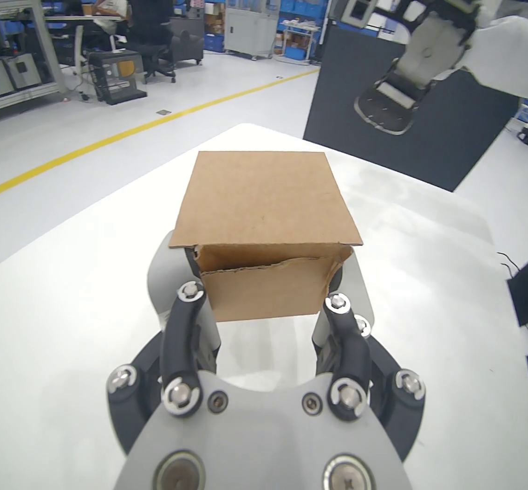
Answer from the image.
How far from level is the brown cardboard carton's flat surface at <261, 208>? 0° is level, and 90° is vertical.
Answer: 7°
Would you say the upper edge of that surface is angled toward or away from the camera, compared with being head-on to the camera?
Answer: away from the camera
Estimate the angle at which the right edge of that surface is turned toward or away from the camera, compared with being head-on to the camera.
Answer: 2° away from the camera
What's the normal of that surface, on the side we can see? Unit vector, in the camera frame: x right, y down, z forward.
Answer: [0.03, -0.63, -0.78]
